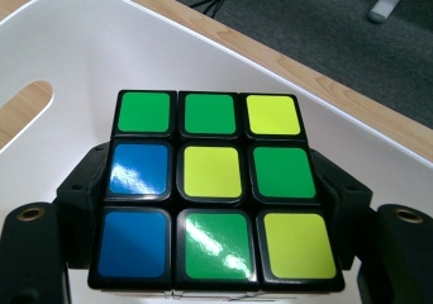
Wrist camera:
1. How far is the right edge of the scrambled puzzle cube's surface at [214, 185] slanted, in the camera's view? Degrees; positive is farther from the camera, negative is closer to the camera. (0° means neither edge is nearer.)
6
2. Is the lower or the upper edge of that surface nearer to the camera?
the lower edge
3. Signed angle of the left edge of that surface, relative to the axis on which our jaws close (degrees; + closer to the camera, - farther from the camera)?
-2
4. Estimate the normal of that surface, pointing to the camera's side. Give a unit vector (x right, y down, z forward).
x=0.10, y=-0.53, z=-0.84
